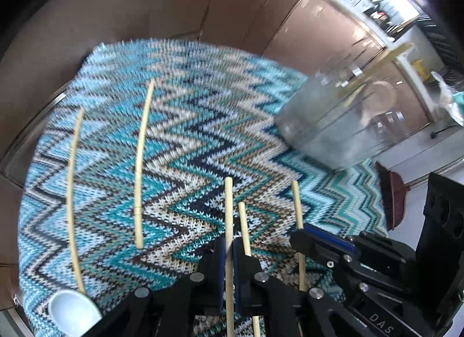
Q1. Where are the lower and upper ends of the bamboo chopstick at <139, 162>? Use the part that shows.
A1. <139, 248> and <153, 78>

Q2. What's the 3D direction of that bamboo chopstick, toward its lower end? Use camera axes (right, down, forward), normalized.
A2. [0.13, 0.91, -0.39]

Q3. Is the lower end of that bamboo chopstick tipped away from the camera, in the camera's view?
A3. No

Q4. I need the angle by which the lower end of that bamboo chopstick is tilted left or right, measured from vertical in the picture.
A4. Left by 5 deg

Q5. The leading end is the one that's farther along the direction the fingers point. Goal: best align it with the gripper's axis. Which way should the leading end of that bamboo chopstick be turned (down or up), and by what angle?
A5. Turn it down by 60 deg

